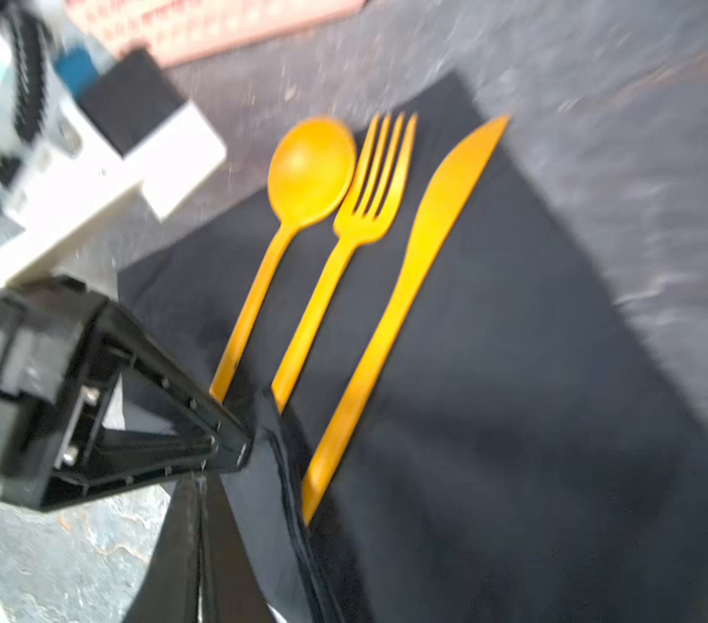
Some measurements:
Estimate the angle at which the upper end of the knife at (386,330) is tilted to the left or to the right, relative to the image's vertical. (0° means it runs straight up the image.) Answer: 25 deg right
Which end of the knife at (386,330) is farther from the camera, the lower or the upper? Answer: upper
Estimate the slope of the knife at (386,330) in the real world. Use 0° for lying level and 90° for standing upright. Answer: 1 deg
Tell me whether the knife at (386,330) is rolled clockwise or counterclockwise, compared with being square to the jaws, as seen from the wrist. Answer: CW
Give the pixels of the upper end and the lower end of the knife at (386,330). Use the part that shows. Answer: (485,113) and (299,518)
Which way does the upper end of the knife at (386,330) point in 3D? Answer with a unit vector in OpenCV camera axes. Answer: x=0.41, y=-0.89, z=0.18
